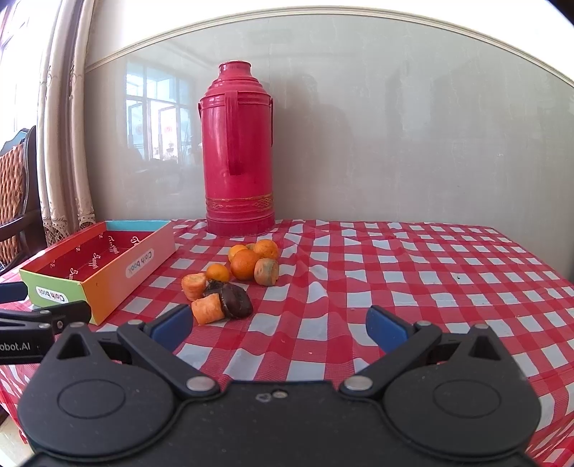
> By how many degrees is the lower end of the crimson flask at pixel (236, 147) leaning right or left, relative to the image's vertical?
2 deg right
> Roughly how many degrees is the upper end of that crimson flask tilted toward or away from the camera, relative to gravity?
2 deg toward the camera
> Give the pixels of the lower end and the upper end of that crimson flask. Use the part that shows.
(240, 235) and (235, 60)
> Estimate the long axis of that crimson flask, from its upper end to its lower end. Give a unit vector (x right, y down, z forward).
(0.00, 0.94, 0.35)
